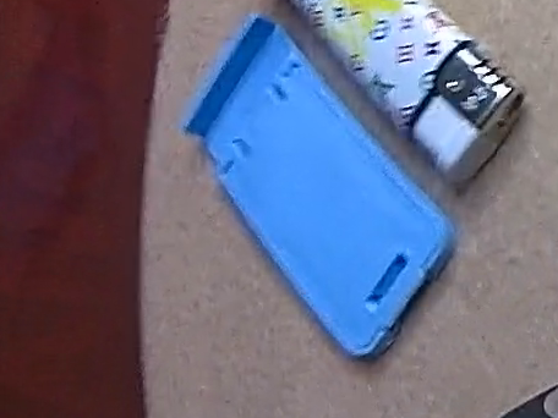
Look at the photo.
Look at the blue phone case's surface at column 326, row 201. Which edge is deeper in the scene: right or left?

left

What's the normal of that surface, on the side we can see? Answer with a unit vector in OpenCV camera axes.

x=-0.66, y=-0.13, z=-0.74

